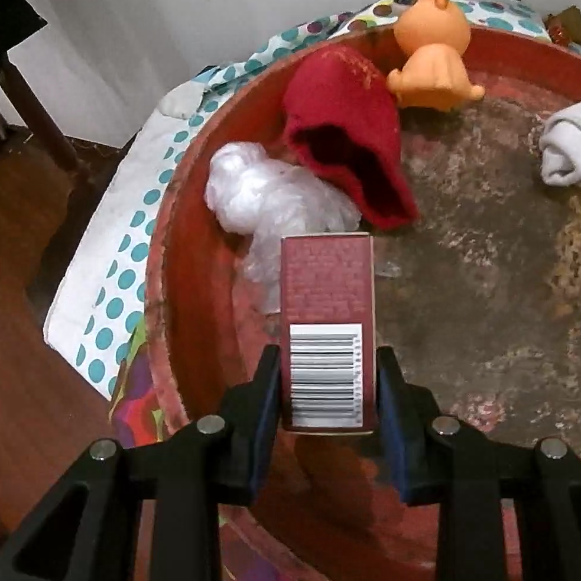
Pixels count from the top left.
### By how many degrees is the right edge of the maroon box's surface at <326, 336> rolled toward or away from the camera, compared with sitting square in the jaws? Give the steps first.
Normal (right, down, forward): (-0.15, -0.11, -0.98)
Line between the fingertips: (1.00, 0.01, -0.09)
Result: 4 deg toward the camera.

